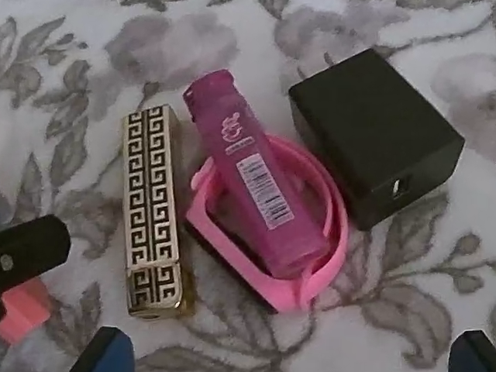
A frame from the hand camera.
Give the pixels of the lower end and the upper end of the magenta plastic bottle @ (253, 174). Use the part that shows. (303, 272) and (203, 75)
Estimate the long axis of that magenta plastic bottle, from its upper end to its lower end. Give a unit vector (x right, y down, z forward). x=0.39, y=0.79, z=-0.48
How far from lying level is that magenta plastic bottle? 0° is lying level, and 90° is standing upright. 2°
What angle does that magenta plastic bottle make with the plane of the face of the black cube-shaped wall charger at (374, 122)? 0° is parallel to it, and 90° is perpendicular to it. 2°
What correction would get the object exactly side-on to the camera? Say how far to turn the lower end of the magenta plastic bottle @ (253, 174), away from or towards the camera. Turn it away from the camera by 31°
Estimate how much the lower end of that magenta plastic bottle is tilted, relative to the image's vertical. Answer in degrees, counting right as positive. 27
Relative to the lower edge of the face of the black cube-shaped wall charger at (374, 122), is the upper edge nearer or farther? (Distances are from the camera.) Farther
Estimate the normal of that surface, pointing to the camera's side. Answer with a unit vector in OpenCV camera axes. x=-0.21, y=-0.47, z=-0.86
